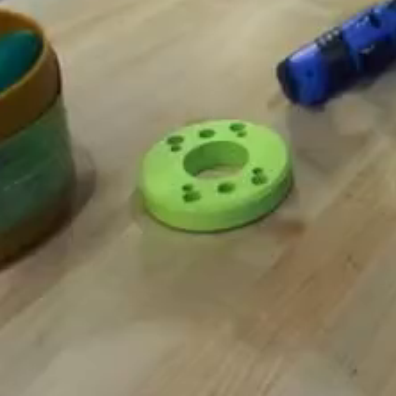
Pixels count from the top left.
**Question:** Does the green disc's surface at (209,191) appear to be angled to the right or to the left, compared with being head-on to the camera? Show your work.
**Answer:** Normal (right, down, forward): [-0.16, -0.73, -0.66]
Result: left

